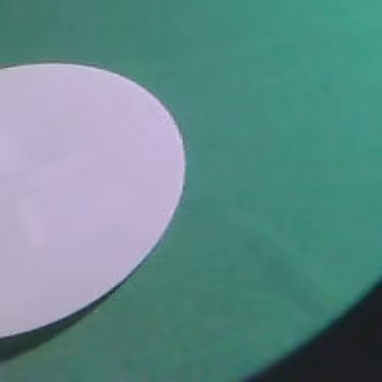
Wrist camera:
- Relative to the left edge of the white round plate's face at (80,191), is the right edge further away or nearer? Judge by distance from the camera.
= Nearer.
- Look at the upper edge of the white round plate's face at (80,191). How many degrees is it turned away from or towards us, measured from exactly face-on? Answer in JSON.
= {"direction": "away", "degrees": 31}
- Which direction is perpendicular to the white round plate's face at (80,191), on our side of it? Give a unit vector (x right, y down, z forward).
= (-0.12, -0.50, -0.86)
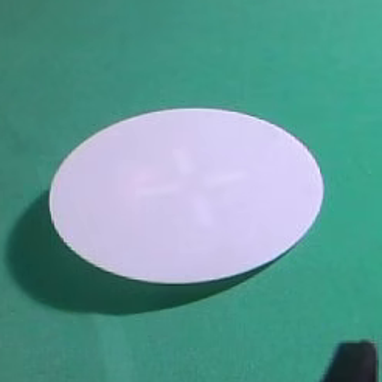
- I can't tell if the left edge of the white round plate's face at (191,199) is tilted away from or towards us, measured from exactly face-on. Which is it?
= Away.
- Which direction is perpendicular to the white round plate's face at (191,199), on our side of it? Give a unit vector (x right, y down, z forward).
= (-0.10, -0.75, -0.65)
